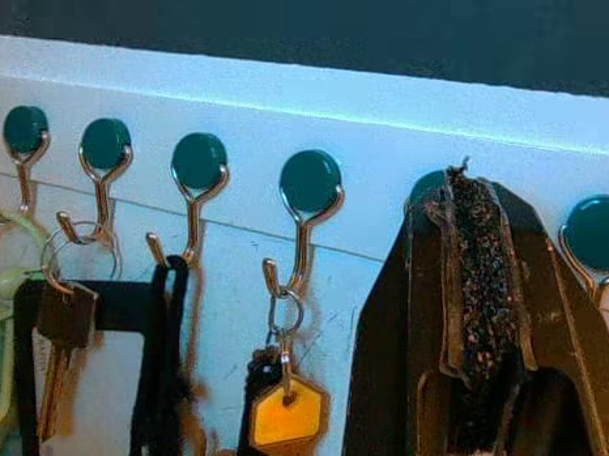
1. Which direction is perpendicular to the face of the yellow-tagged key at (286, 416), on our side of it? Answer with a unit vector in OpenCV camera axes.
x=0.21, y=0.12, z=-0.97
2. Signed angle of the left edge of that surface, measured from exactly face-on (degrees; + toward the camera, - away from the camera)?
12
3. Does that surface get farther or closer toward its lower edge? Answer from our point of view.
farther
